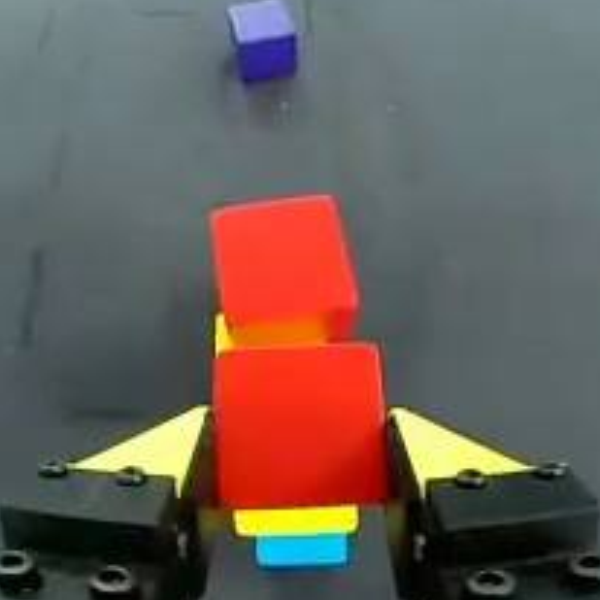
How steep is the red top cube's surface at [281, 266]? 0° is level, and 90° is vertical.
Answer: 1 deg.
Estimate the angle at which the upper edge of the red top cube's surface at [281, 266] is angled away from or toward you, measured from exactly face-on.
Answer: 24 deg away from me.
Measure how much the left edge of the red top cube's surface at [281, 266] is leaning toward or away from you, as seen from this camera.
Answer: 2 deg away from me.
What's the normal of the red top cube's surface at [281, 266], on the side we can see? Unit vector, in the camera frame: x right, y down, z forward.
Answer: (0.00, -0.36, -0.93)
